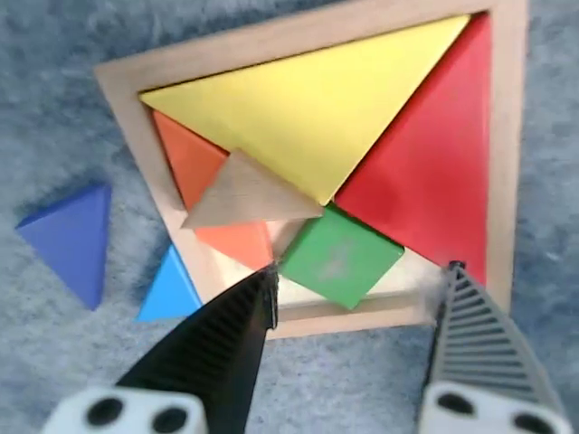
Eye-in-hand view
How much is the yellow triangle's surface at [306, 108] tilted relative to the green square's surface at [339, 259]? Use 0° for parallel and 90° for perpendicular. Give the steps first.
Normal (right, down, forward): x=-0.10, y=0.52, z=-0.85
Other normal: x=-0.08, y=0.52, z=-0.85
Result: 1 degree

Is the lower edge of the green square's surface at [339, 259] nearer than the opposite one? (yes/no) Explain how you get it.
Normal (right, down, forward): x=-0.08, y=0.52, z=-0.85
Result: no

